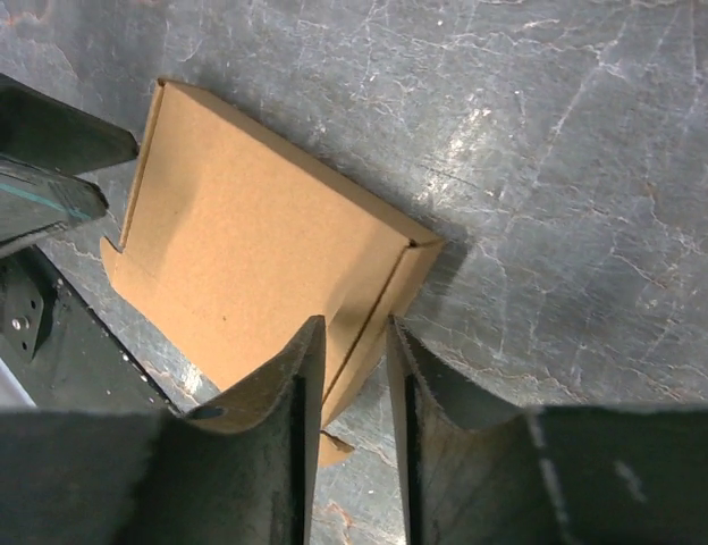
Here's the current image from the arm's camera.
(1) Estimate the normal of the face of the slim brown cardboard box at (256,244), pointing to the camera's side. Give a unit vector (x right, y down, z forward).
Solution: (-0.50, 0.17, -0.85)
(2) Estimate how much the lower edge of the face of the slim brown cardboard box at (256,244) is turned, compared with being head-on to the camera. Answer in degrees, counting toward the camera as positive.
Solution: -9
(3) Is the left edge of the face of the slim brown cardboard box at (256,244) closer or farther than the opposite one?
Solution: Farther
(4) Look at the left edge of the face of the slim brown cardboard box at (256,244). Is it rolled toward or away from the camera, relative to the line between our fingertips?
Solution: Away
